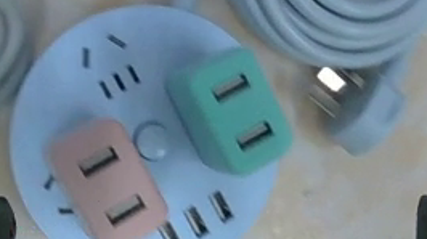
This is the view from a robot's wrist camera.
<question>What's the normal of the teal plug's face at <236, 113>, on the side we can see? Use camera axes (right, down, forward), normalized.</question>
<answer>(0.25, 0.00, -0.97)</answer>
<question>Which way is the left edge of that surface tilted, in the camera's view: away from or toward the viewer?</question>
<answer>toward</answer>
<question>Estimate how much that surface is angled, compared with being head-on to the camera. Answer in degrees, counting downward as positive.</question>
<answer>0</answer>
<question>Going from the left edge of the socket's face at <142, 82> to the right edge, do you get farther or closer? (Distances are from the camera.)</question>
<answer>farther</answer>
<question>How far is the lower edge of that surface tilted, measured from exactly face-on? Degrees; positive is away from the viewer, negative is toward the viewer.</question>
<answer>-3</answer>
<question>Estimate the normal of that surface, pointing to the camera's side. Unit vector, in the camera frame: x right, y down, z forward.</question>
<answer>(0.29, 0.00, -0.96)</answer>
